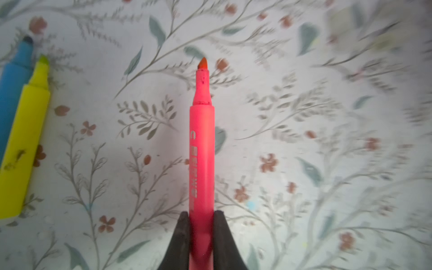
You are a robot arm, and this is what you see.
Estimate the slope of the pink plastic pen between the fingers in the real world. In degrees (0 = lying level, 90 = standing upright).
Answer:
3 degrees.
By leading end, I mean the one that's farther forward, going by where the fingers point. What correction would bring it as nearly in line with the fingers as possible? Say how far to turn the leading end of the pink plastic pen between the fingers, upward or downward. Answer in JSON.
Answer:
{"turn": "down", "degrees": 62}
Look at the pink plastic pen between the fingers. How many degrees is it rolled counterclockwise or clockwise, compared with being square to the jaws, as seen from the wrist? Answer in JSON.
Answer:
{"direction": "CW", "degrees": 1}
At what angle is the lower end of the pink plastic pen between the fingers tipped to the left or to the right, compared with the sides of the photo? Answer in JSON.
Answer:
{"direction": "left", "degrees": 1}
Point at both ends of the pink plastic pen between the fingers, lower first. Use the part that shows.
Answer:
199,269 and 203,57
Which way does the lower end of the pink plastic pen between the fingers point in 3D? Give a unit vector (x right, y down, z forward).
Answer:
(-0.01, 1.00, -0.02)
